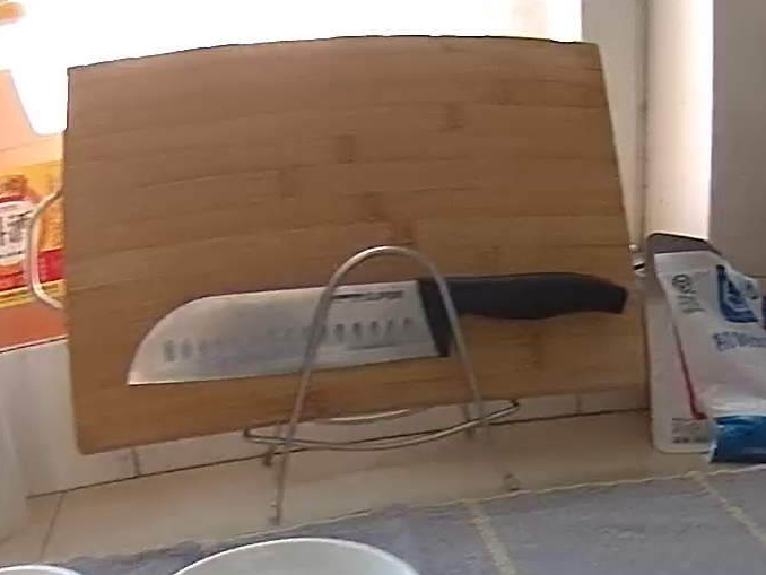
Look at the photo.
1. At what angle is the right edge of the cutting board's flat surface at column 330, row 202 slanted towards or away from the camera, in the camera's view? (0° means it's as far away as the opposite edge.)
5 degrees away
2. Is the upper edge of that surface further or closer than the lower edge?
Further
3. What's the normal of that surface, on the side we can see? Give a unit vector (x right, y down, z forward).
[0.15, -0.25, -0.96]
